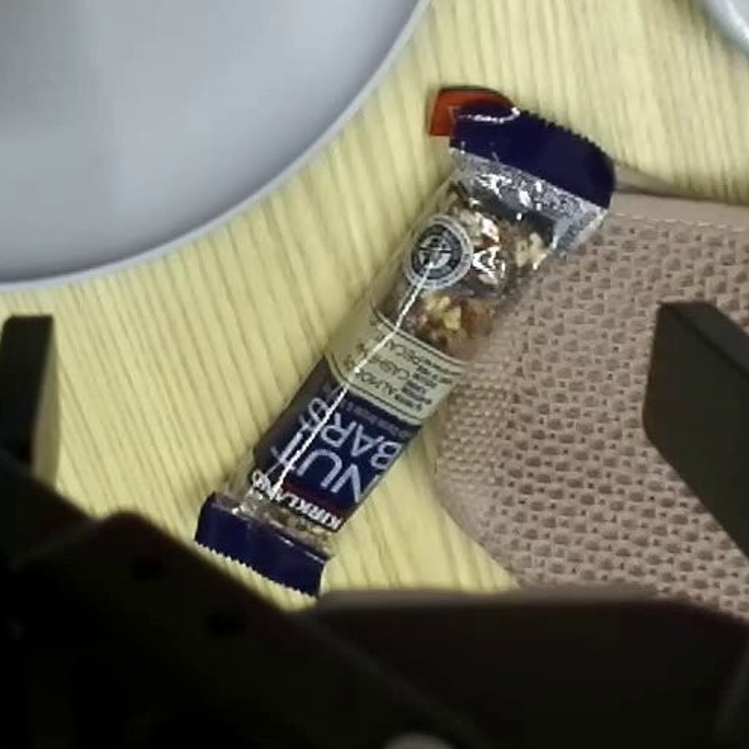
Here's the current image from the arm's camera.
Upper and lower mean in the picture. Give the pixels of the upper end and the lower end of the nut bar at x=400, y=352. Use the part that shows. x=566, y=127 and x=236, y=572
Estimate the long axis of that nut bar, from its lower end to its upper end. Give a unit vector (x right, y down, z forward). x=0.55, y=-0.76, z=-0.35
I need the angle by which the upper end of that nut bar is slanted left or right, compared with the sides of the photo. right by 37 degrees
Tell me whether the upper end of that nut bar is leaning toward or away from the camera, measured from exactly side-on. toward
